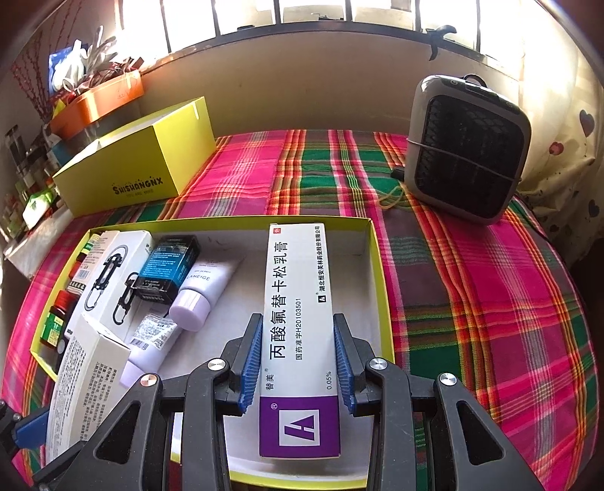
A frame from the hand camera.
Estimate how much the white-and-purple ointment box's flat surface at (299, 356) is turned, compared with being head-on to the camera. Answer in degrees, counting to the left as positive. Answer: 3
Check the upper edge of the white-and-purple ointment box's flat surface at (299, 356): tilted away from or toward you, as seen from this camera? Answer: Away.
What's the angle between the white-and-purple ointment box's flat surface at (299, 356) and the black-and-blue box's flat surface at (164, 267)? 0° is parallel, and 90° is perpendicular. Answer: 3 degrees.
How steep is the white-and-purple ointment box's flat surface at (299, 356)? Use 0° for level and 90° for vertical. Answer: 2 degrees.
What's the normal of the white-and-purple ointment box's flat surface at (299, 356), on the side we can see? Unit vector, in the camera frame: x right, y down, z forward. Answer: [-0.05, -0.66, -0.75]
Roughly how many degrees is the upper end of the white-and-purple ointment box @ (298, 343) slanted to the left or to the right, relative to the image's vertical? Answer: 3 degrees left.
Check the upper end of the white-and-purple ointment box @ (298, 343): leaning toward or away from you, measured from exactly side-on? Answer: Away.
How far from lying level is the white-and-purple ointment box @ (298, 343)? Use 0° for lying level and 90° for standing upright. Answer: 2 degrees.
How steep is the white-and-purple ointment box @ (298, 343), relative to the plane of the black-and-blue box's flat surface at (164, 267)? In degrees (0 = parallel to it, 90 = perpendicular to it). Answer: 3 degrees.
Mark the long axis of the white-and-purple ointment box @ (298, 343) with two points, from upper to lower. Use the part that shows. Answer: (292, 223) and (305, 460)
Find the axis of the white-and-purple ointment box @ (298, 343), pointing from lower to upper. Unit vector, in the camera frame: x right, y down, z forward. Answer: [-0.06, -0.75, 0.66]
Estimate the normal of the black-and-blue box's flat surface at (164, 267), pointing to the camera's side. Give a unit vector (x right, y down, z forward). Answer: [-0.04, -0.70, -0.71]
